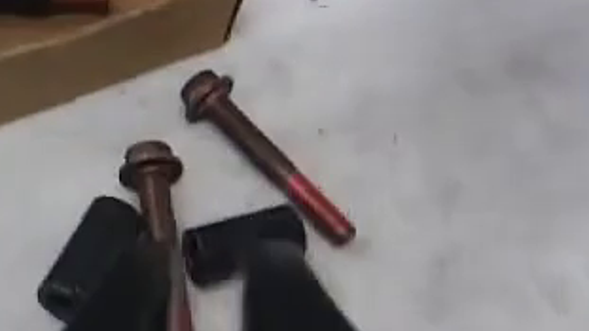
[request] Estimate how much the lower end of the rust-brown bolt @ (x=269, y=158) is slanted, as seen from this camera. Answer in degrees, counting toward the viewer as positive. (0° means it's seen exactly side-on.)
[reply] 17
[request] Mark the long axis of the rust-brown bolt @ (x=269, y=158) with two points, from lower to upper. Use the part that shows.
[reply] (x=350, y=240) and (x=191, y=79)
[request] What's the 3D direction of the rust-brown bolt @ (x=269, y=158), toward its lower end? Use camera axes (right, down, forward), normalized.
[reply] [0.68, 0.68, -0.26]
